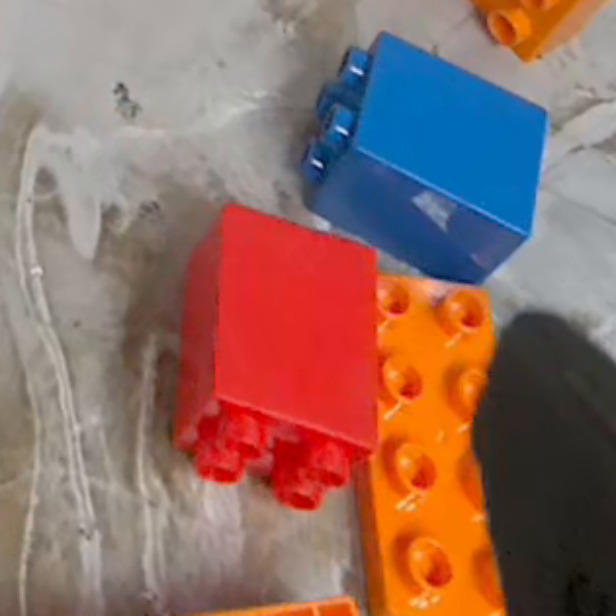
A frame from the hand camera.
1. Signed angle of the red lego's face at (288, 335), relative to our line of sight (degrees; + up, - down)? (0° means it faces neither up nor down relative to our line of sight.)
21
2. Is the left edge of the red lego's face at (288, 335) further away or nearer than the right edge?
nearer
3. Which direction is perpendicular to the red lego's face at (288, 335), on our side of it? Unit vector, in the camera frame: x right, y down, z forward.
x=0.34, y=-0.36, z=-0.87
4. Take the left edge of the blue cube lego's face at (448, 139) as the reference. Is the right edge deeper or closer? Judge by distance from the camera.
deeper
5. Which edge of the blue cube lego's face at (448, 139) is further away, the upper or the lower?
the upper edge
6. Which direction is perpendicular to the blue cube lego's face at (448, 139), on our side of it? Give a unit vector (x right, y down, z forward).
x=0.33, y=-0.36, z=-0.88
